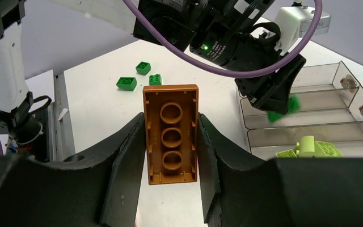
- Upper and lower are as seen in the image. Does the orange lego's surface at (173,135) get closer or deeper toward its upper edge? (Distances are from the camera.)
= Closer.
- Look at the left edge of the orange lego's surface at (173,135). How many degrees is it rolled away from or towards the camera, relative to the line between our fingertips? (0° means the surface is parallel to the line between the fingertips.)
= Towards by 3°.
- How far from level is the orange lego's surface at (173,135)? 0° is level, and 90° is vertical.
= 62°.
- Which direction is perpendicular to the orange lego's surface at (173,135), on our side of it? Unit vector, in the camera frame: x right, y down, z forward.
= x=0.04, y=0.36, z=-0.93
